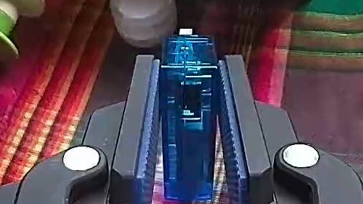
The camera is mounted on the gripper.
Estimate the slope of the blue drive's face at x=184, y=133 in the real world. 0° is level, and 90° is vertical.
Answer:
48 degrees.
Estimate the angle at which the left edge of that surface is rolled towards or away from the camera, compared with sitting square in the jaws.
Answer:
2 degrees away.
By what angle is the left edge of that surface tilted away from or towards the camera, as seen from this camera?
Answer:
2 degrees away.
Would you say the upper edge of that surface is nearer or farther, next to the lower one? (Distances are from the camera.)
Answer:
Nearer.
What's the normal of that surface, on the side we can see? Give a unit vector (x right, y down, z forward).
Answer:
[-0.05, 0.36, -0.93]
